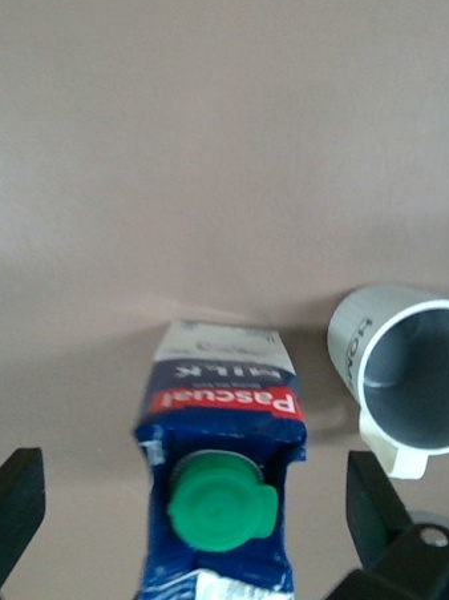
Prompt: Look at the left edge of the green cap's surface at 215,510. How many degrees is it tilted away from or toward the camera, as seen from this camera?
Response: 1 degree away from the camera

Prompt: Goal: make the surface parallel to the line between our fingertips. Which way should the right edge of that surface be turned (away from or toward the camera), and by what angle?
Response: Turn it 1 degree toward the camera

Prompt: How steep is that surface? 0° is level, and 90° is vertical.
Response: 9 degrees

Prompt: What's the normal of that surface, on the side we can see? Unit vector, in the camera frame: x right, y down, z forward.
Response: x=0.00, y=0.00, z=-1.00

